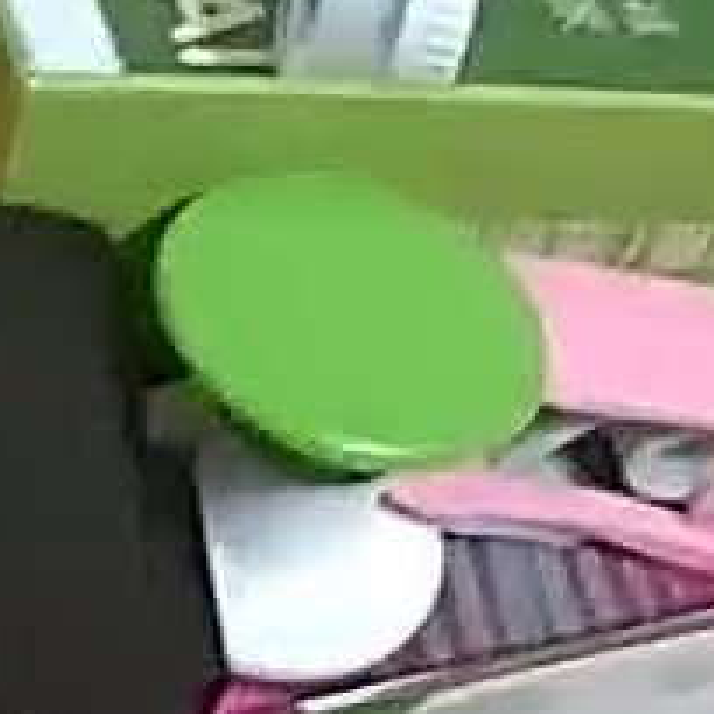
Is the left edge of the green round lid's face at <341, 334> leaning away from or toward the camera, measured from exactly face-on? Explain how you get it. Normal (right, down, forward): [0.30, -0.67, -0.68]
Result: toward the camera
